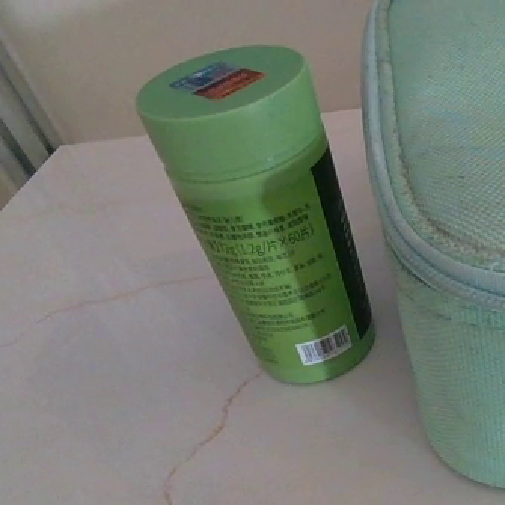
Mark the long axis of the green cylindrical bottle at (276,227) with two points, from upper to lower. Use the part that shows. (213,53) and (331,377)
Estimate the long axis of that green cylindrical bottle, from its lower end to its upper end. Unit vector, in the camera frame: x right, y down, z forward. (-0.31, -0.81, -0.50)
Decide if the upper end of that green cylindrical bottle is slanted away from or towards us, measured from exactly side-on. towards us
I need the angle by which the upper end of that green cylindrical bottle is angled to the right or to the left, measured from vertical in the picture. to the left by 20 degrees
